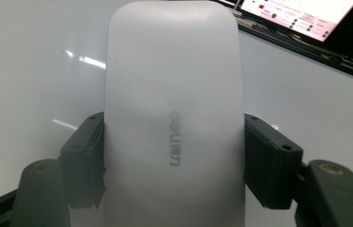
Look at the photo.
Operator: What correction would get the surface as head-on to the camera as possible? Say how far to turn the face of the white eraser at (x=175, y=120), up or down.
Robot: Turn it down by 3°.
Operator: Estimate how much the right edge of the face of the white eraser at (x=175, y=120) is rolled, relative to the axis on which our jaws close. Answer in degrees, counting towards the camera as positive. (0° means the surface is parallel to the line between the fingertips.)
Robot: 2
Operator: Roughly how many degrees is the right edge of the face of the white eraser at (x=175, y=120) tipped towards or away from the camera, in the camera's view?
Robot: Away from the camera by 5°.
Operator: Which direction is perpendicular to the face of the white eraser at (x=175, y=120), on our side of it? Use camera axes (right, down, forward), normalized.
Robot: x=0.09, y=-0.08, z=-0.99
